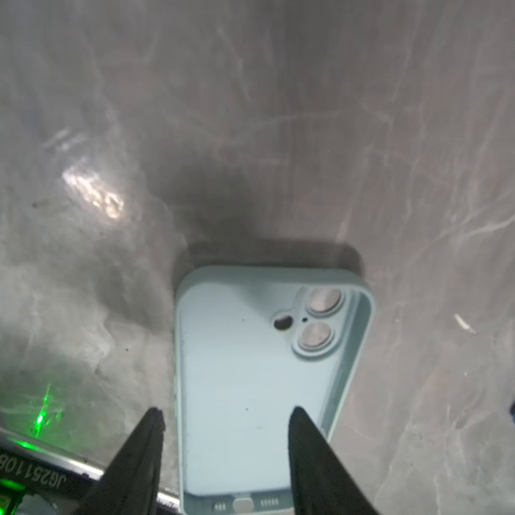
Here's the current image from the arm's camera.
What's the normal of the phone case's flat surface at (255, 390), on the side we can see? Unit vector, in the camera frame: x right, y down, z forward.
(0.20, 0.46, -0.87)

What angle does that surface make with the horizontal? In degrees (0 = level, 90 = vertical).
0 deg

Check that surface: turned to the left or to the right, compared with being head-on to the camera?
Right

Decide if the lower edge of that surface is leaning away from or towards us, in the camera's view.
Away

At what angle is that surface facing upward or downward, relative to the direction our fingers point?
Down by 1 deg

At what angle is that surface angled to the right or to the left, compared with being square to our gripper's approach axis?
Right by 6 deg

